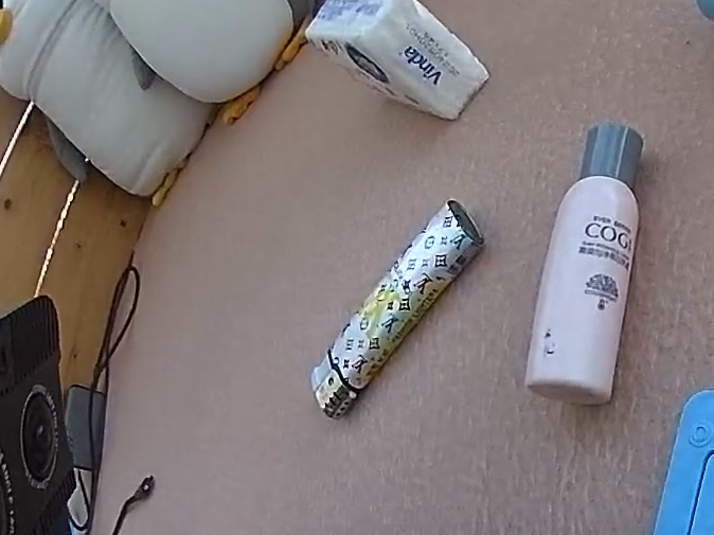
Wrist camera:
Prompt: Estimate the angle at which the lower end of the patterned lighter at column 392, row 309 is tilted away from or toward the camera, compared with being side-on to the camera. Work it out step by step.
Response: Ends: lower column 319, row 409; upper column 471, row 214
Axis, upper to lower (right, down, forward): (-0.57, 0.73, 0.37)
Result: 23° away.

